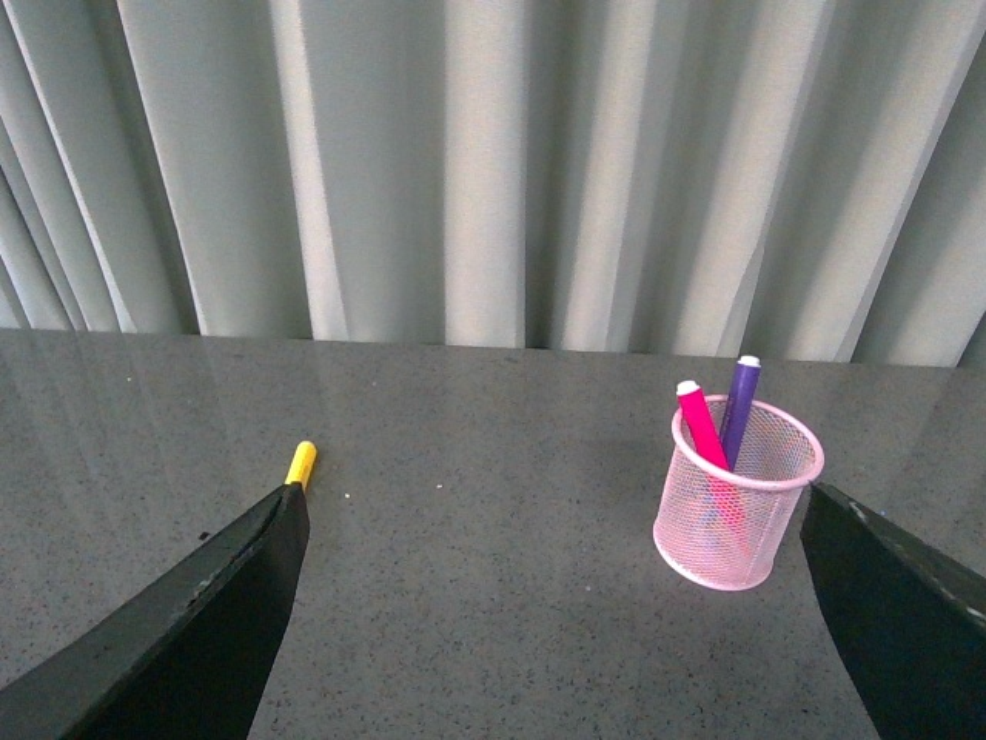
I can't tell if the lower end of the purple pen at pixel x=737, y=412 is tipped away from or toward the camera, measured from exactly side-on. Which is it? away
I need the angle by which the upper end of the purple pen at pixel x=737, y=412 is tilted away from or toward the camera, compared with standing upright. 1 degree away
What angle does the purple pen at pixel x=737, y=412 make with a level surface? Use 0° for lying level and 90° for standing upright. 87 degrees
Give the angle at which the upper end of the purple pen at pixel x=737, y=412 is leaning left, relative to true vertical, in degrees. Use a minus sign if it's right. 3
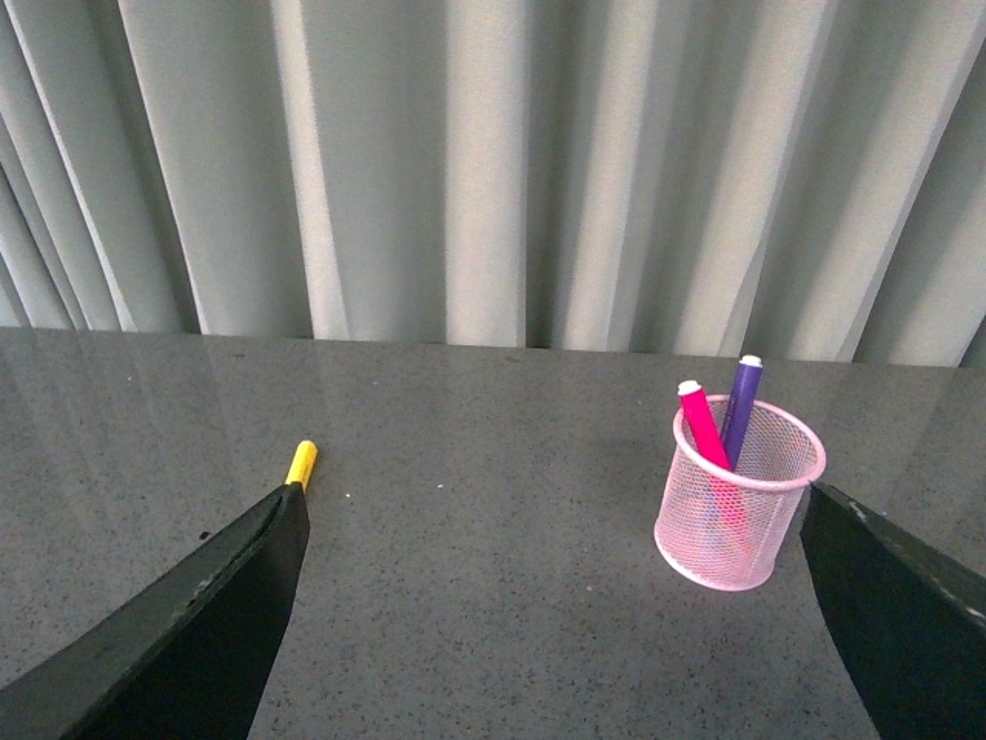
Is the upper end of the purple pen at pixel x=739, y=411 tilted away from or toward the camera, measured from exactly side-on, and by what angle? 22 degrees toward
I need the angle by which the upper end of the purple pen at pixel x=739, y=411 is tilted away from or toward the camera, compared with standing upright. 8 degrees away
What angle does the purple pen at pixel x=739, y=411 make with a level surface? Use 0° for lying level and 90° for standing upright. 82 degrees
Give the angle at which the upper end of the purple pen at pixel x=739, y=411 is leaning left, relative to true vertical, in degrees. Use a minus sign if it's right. 3
